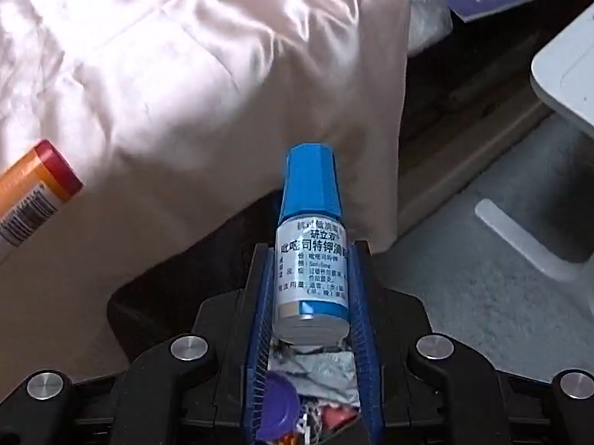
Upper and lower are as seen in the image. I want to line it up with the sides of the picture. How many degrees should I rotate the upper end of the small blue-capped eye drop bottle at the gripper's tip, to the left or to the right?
0°
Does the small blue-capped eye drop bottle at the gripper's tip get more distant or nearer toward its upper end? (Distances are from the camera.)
More distant
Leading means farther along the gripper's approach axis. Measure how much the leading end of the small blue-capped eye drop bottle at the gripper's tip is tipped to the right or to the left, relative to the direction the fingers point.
0°
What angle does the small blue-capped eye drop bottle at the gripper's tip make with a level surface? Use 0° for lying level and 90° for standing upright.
7°
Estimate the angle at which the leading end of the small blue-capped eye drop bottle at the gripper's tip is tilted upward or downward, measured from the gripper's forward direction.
29° upward
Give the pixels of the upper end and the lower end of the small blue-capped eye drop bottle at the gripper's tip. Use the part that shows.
[311, 143] and [312, 345]
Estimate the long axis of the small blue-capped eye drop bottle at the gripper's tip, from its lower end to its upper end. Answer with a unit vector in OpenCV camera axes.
x=0.01, y=-0.80, z=0.60
